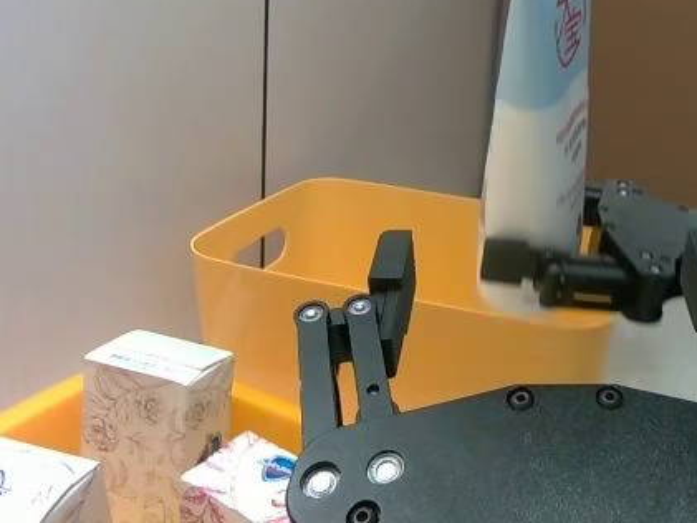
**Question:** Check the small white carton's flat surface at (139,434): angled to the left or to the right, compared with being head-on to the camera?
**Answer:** to the left

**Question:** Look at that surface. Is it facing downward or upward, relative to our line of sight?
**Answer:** downward

